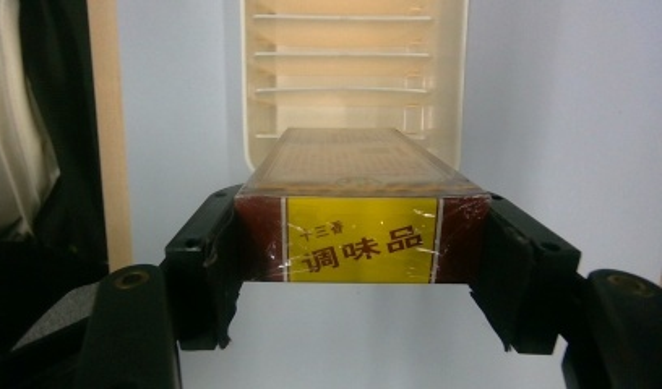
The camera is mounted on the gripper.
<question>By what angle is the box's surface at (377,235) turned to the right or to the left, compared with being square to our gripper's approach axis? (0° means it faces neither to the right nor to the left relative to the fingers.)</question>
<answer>0 degrees</answer>
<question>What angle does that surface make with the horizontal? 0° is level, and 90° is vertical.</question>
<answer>8 degrees</answer>
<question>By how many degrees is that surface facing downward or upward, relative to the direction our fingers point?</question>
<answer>0 degrees</answer>
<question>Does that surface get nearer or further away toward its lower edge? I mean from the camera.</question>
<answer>Further away</answer>
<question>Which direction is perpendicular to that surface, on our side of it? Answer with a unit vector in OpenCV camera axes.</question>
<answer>[0.03, 0.30, -0.95]</answer>
